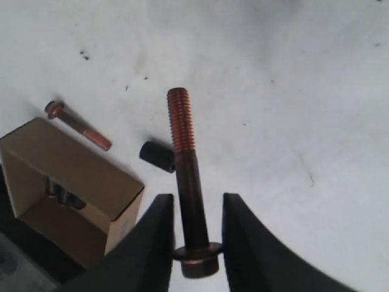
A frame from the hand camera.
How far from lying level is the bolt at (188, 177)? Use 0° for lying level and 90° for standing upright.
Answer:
36 deg
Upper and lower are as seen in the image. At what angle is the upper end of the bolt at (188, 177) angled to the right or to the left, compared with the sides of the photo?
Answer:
Left by 7 deg
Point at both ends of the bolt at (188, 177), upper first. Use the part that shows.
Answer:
(176, 88) and (201, 277)
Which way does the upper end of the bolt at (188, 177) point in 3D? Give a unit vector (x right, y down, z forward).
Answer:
(-0.13, -0.98, 0.18)
